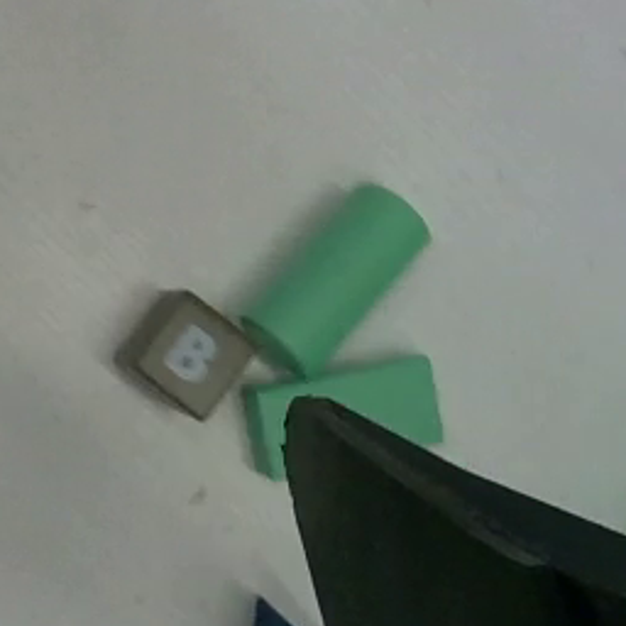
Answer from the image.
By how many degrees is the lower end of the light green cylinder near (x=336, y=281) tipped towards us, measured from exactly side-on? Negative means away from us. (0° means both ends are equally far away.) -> 17
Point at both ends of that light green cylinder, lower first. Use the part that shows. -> (x=269, y=358) and (x=404, y=200)
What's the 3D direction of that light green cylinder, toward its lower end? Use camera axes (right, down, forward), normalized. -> (-0.61, 0.75, -0.25)
